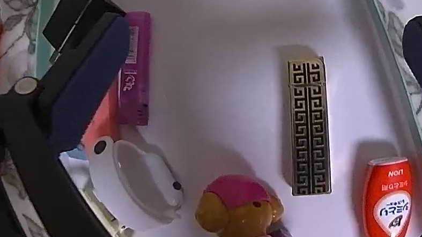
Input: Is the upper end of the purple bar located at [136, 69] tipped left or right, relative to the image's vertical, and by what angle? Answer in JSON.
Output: {"direction": "right", "degrees": 7}
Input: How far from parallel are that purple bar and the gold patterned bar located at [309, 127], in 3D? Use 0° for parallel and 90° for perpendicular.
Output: 2°
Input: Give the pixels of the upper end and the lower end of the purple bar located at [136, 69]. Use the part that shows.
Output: [144, 11] and [131, 126]
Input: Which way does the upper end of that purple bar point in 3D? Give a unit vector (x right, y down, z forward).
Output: x=0.05, y=-1.00, z=0.03
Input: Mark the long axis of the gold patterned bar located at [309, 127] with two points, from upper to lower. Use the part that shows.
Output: [304, 58] and [312, 195]
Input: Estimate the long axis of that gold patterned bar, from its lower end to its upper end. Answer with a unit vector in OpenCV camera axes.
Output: x=0.02, y=-1.00, z=0.03
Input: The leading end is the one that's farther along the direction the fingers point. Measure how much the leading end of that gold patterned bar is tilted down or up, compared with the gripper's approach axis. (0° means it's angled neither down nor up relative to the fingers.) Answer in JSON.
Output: {"direction": "up", "degrees": 39}
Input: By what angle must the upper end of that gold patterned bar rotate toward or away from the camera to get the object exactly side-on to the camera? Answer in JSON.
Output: {"turn": "none", "degrees": 0}
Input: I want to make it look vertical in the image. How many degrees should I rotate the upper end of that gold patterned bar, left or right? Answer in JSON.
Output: {"turn": "right", "degrees": 4}
